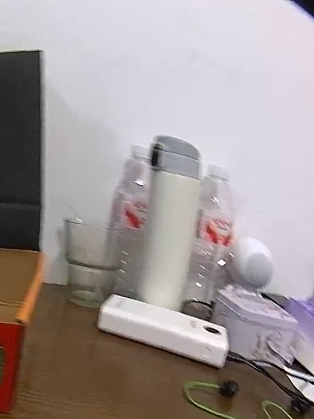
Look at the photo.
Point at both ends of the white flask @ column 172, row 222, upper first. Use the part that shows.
column 178, row 138 and column 159, row 306
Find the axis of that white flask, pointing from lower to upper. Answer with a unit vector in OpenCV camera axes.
x=0.14, y=-0.99, z=-0.07
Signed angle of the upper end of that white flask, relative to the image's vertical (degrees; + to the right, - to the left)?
6
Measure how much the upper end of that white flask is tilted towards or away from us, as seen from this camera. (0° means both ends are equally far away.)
5 degrees towards us
